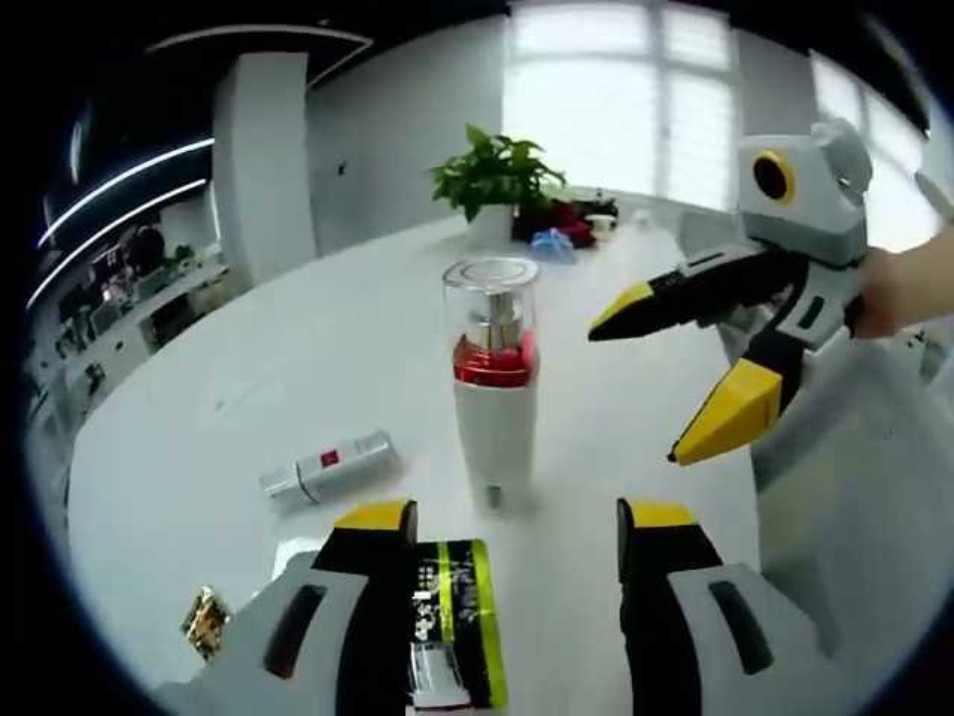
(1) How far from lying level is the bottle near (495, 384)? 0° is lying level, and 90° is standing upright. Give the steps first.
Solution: Ends: lower (503, 510); upper (488, 257)
Axis, upper to lower (right, down, forward): [0.08, 0.89, 0.45]
Up: [-0.06, -0.84, -0.53]
Result: 84°
